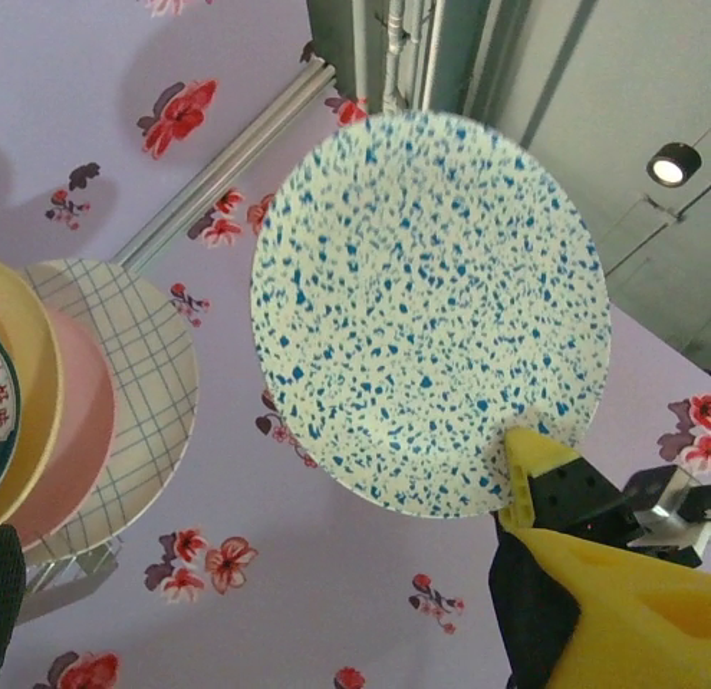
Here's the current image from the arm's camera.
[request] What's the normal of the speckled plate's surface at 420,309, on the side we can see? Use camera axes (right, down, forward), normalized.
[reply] [0.46, -0.03, -0.89]
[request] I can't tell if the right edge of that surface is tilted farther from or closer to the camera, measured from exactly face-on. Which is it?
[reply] farther
